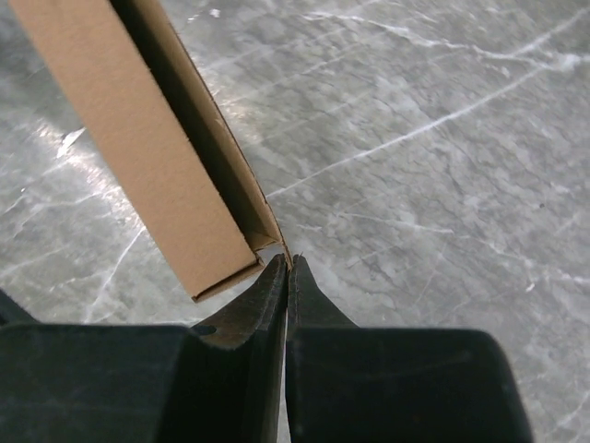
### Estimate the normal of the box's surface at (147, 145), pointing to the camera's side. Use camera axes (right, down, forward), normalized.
[0.19, 0.08, -0.98]

